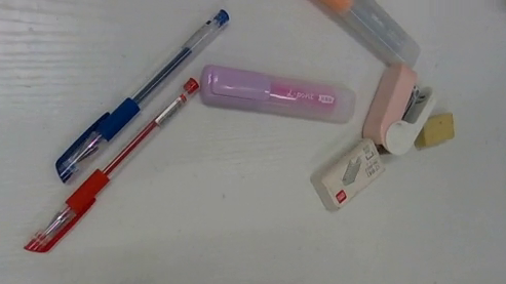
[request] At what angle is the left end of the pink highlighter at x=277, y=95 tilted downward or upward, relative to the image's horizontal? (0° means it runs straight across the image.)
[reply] upward by 8 degrees
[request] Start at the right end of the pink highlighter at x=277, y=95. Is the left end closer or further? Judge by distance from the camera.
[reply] closer
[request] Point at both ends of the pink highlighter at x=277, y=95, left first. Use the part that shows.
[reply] x=200, y=84 and x=354, y=107
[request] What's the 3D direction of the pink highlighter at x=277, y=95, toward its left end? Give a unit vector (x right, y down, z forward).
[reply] (-0.92, -0.09, -0.38)
